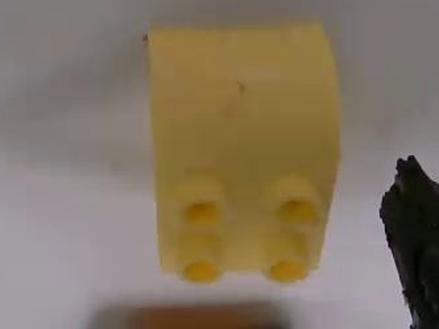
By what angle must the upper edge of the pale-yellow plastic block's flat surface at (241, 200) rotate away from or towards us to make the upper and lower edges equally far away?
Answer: turn it away from us by 45°
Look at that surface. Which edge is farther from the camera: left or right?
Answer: right
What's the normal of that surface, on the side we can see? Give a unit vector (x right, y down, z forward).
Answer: x=0.09, y=0.66, z=-0.74
